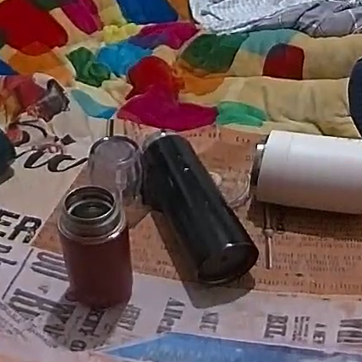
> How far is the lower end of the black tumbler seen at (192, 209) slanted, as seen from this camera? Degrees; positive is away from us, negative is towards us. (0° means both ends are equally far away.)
-42
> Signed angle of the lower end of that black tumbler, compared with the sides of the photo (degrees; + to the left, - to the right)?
-32
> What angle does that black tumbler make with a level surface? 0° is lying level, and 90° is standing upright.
0°
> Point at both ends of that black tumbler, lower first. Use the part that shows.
(236, 278) and (148, 137)
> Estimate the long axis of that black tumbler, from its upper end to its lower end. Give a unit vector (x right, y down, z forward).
x=0.37, y=0.61, z=-0.70
